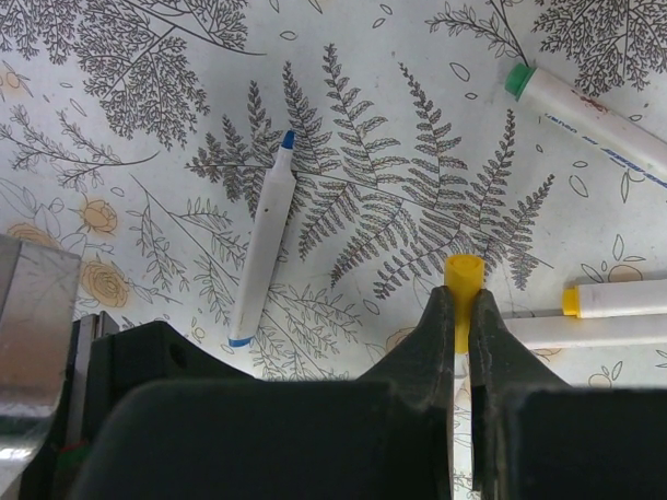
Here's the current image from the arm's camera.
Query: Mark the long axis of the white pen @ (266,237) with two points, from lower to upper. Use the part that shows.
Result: (240,347) and (291,130)
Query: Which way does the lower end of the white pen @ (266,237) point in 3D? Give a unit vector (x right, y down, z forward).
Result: [-0.24, 0.82, 0.52]
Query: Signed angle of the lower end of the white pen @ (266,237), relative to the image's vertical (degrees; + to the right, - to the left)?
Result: -13
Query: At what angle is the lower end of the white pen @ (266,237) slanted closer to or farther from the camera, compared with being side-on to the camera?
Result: farther from the camera by 33 deg
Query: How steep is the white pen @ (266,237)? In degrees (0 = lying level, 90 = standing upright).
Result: 0 deg
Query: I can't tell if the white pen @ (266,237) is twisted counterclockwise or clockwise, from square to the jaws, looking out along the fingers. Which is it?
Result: clockwise
